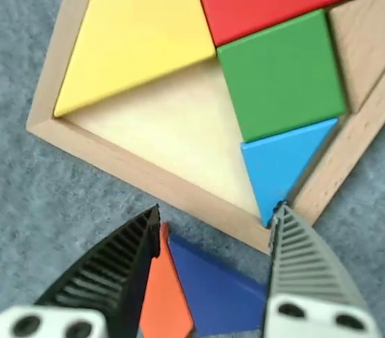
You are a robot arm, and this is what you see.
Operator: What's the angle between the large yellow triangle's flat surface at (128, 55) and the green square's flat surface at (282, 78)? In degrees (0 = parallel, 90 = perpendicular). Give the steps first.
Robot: Normal (right, down, forward): x=-0.18, y=0.27, z=-0.95
Other normal: x=-0.16, y=0.28, z=-0.95
Result: 1 deg
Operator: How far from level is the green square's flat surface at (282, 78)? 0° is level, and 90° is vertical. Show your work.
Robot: Normal (right, down, forward): x=-0.16, y=0.28, z=-0.95
Up: x=-0.15, y=0.26, z=-0.96
Result: 1 deg
